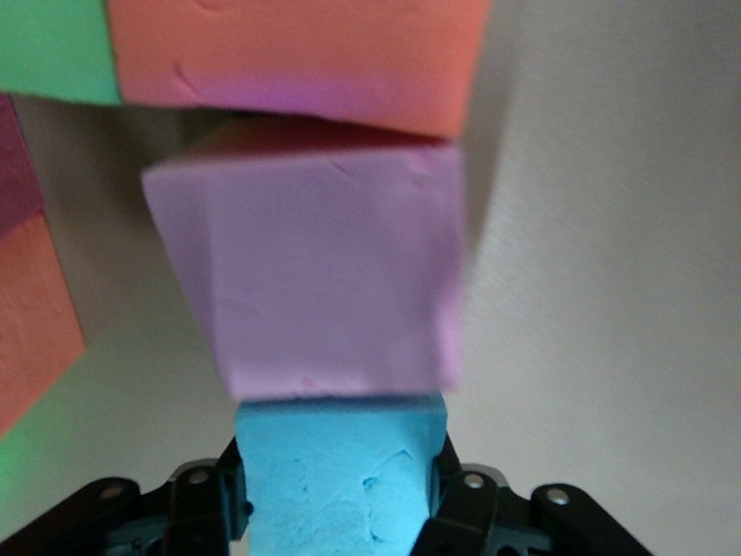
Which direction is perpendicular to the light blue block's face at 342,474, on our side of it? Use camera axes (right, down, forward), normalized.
(0.03, 0.25, -0.97)
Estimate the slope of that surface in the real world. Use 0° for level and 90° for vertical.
17 degrees
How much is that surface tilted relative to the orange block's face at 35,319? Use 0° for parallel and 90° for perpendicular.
86 degrees
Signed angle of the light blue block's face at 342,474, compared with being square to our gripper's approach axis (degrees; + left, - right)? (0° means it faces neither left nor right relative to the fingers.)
-2
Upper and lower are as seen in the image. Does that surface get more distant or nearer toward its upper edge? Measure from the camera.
nearer
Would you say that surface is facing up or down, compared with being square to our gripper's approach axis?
down
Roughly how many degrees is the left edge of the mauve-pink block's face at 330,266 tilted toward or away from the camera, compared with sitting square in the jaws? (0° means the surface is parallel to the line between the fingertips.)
1 degree away
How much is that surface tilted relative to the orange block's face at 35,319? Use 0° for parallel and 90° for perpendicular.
87 degrees
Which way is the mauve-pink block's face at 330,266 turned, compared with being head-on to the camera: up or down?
down
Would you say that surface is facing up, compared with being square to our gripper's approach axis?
no
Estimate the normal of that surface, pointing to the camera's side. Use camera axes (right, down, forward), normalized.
(-0.03, 0.51, -0.86)
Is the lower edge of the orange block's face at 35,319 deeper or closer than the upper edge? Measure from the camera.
deeper
